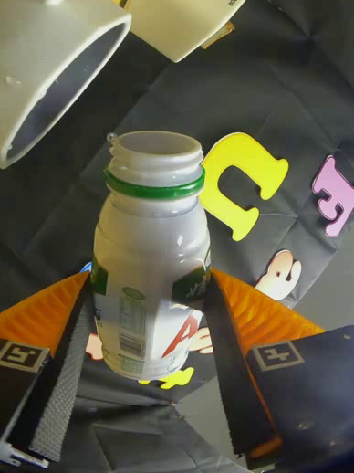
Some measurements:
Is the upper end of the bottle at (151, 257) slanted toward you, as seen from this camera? yes
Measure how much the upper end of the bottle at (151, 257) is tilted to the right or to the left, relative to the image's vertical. 3° right
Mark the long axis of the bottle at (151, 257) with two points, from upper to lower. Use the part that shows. (157, 131) and (145, 380)
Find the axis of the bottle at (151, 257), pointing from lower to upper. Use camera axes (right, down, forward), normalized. [0.06, -0.90, -0.43]
